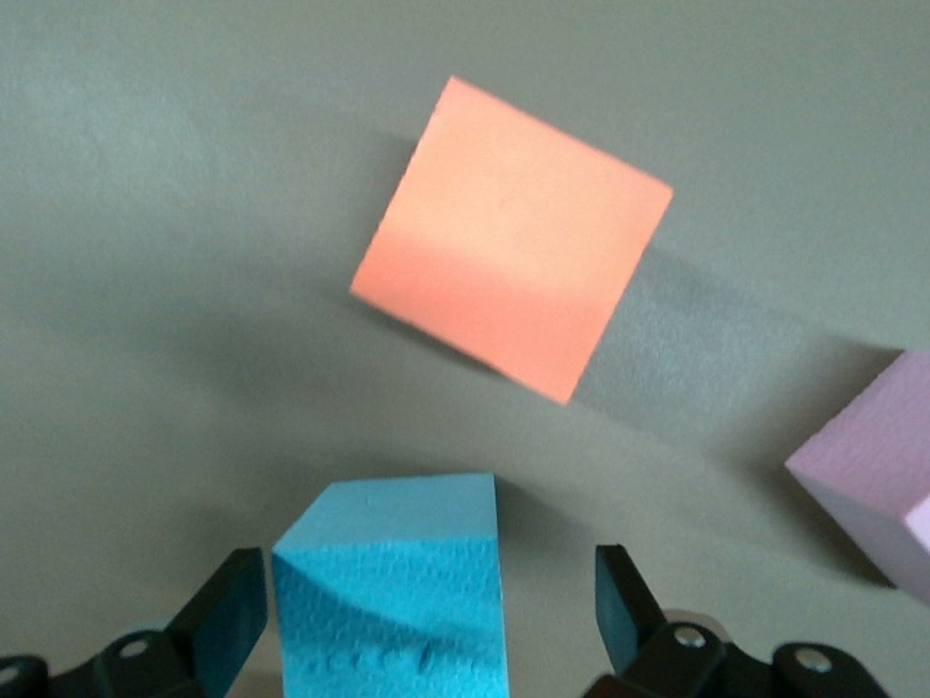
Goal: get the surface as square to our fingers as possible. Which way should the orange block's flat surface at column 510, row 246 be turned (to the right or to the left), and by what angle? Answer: turn it 3 degrees right
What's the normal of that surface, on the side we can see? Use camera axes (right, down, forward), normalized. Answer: [-0.05, 0.06, -1.00]
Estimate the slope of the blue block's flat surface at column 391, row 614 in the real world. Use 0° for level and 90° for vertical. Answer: 2 degrees
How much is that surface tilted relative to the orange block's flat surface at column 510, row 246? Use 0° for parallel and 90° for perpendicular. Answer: 2 degrees
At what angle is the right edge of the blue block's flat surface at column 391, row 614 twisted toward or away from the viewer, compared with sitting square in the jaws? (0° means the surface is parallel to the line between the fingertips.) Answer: 2 degrees toward
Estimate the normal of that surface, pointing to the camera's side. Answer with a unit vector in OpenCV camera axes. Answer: [-0.03, 0.02, -1.00]
